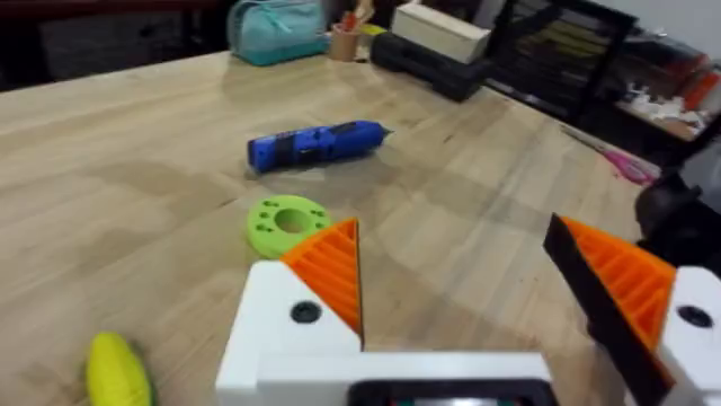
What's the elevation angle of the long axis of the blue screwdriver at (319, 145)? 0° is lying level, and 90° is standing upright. 2 deg
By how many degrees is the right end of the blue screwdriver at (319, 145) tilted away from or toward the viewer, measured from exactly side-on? away by 31 deg
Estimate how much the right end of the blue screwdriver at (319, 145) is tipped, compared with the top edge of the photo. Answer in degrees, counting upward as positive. 10
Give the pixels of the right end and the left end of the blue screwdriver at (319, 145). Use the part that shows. (390, 132) and (247, 158)
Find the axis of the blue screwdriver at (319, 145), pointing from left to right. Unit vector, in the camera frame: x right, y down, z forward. (0.80, -0.23, 0.55)
